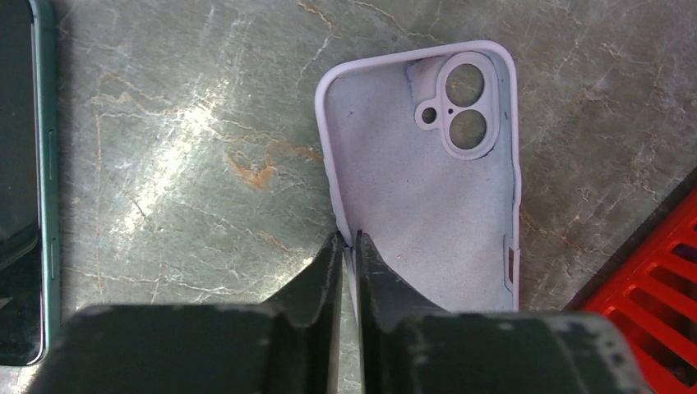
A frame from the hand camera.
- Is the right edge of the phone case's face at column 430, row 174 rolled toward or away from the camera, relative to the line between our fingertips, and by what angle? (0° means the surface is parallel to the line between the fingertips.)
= 7° away from the camera
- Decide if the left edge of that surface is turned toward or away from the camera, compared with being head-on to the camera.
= Toward the camera
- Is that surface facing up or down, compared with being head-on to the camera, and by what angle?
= 15° down
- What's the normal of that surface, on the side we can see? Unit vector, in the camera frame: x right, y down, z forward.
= [0.12, 0.31, -0.94]
